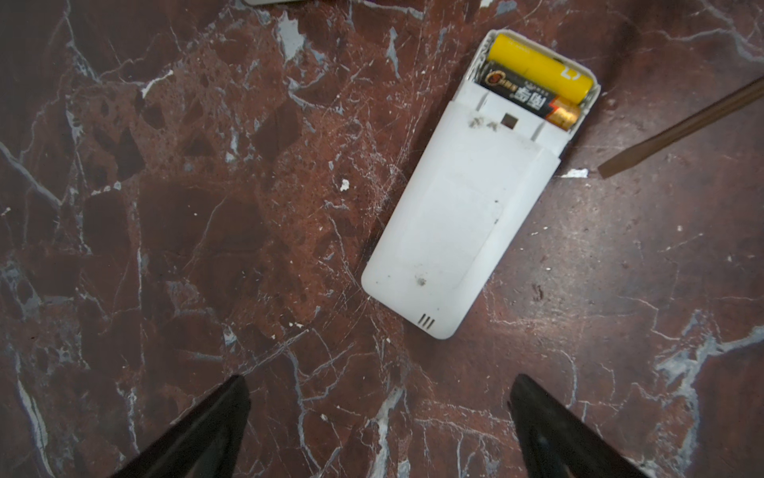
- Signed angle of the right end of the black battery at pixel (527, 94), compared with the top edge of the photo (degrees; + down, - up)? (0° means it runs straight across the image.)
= 29
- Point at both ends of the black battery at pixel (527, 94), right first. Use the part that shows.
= (576, 121) and (481, 68)
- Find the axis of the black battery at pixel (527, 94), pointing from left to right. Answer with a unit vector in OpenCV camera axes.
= x=0.86, y=0.51, z=-0.08
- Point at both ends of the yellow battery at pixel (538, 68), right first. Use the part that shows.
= (587, 93) and (492, 45)
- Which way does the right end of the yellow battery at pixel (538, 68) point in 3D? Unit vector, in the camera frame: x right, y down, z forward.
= x=0.86, y=0.51, z=-0.11
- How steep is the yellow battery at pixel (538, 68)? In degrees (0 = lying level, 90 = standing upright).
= 1 degree
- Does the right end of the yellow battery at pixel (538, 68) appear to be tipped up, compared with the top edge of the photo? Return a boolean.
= false
